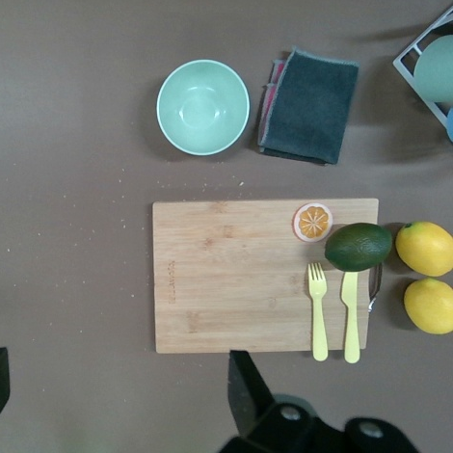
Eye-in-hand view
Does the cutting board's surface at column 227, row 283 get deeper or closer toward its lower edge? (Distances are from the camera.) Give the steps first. Normal (right, down, forward): (0.18, 0.18, -0.97)
Result: deeper
